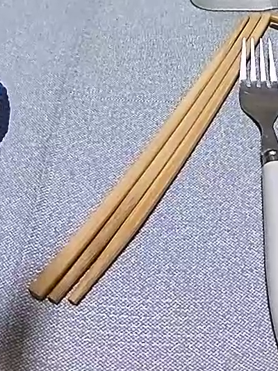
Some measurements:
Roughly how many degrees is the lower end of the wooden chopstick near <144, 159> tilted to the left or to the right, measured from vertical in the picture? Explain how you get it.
Ends: lower <33, 295>; upper <249, 13>
Result: 38 deg left.
